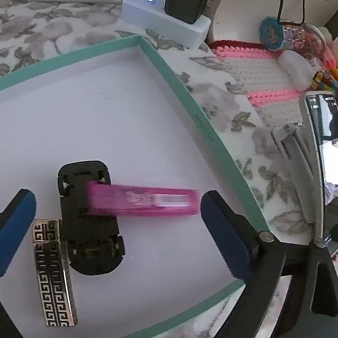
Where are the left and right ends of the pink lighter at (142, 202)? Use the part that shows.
(85, 199) and (199, 201)

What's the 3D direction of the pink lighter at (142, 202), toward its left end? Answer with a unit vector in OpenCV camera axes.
[-0.84, -0.07, -0.54]

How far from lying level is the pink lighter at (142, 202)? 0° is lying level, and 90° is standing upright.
19°

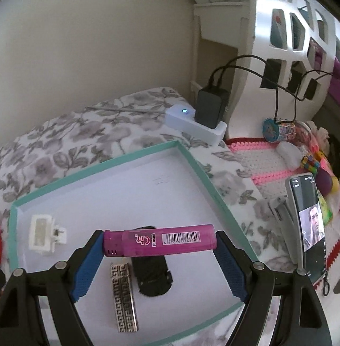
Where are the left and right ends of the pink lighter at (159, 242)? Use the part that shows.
(102, 245) and (215, 235)

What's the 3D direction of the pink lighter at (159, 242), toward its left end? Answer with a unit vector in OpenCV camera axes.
[-0.99, 0.08, -0.10]

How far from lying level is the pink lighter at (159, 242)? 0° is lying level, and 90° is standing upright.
1°

